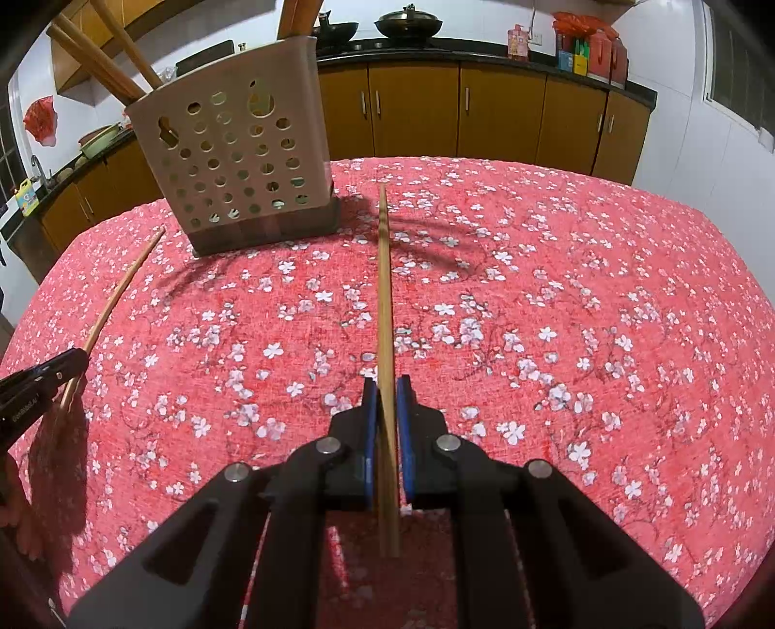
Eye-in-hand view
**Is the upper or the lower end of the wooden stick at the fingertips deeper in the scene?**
upper

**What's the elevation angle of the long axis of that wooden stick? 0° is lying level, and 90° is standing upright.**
1 degree

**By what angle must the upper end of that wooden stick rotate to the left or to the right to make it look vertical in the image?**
turn it 1 degree right

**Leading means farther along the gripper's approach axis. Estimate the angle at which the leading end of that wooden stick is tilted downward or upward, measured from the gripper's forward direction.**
35 degrees up

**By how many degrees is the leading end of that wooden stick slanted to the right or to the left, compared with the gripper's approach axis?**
1 degree left

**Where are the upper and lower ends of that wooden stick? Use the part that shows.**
(382, 184) and (390, 557)

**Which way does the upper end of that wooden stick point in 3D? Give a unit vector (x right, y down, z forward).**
[-0.02, -0.76, 0.65]

